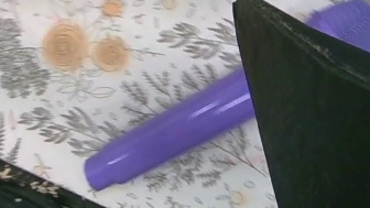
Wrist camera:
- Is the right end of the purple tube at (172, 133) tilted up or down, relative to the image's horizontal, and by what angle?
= up by 29 degrees
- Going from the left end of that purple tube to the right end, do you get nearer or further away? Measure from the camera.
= nearer
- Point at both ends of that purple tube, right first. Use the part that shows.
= (254, 88) and (87, 179)
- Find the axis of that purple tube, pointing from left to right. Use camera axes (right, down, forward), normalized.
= (0.84, -0.47, -0.28)
